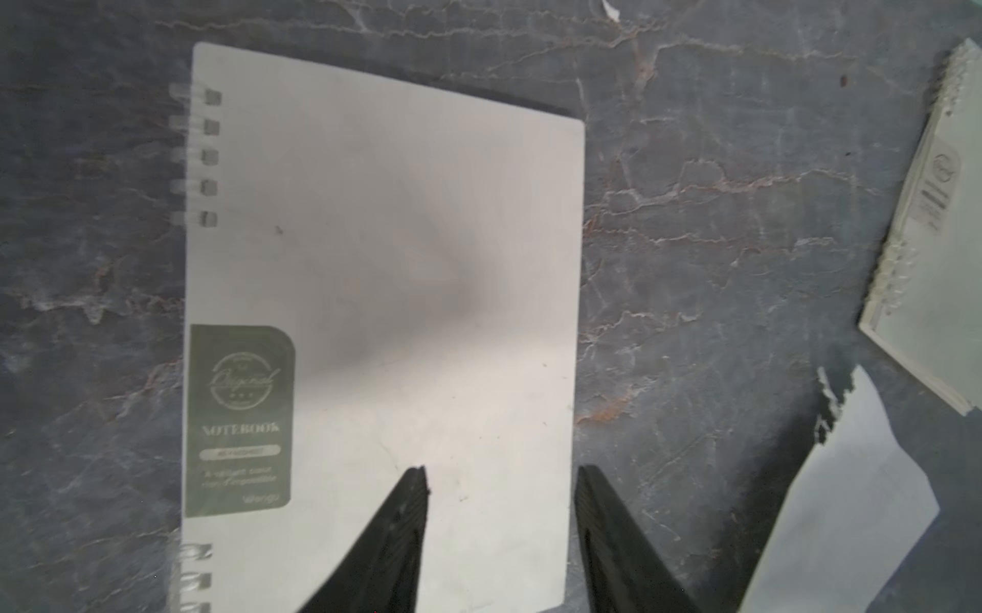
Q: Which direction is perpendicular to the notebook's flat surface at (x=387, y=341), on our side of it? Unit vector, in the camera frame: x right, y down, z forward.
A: [0.26, 0.07, -0.96]
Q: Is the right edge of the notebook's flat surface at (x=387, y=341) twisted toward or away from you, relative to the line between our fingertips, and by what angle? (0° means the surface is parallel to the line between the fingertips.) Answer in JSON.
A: {"direction": "away", "degrees": 16}
